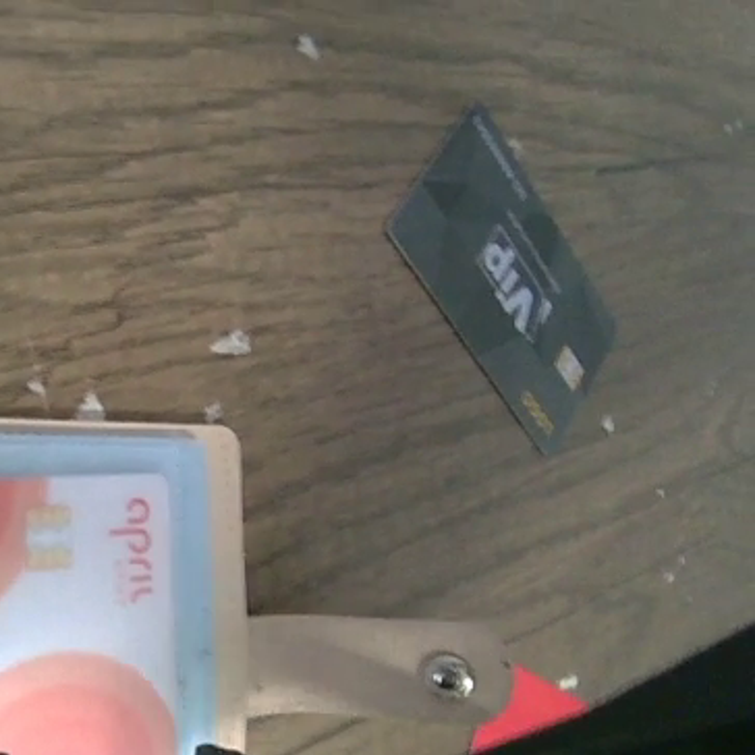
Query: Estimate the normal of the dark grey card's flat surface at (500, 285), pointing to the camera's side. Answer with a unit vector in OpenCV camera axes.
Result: (0.73, -0.13, -0.67)
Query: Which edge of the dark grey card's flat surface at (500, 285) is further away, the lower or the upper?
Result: the upper edge
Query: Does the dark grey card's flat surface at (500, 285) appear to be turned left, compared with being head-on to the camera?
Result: no
